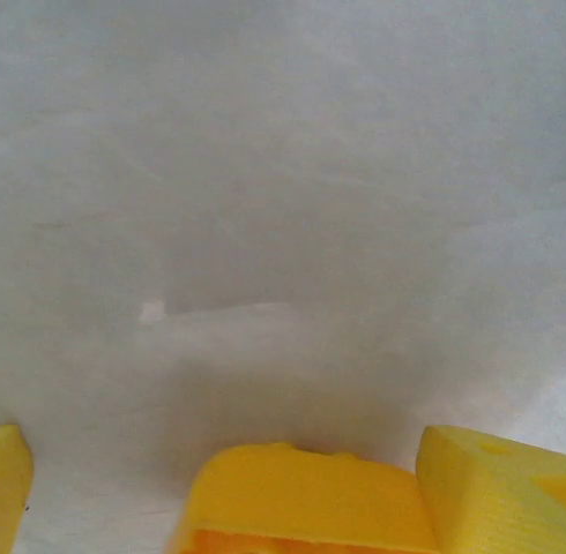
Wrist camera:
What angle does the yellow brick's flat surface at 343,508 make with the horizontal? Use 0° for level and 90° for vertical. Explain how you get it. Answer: Normal (right, down, forward): x=0.25, y=-0.89, z=-0.38
Up: x=0.21, y=0.50, z=-0.84
Result: 86°
